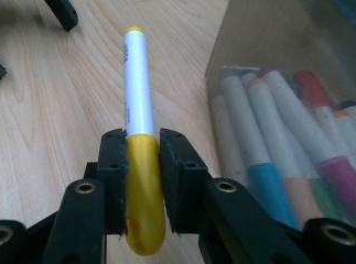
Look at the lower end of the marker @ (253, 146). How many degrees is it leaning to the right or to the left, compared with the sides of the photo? 20 deg right
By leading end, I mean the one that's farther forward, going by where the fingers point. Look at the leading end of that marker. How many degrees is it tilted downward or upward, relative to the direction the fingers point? 37 deg up
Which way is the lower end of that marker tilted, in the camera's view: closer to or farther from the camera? closer
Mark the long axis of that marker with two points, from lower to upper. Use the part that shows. (283, 229) and (226, 72)
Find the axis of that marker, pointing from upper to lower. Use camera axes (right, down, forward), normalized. x=0.12, y=0.82, z=-0.56
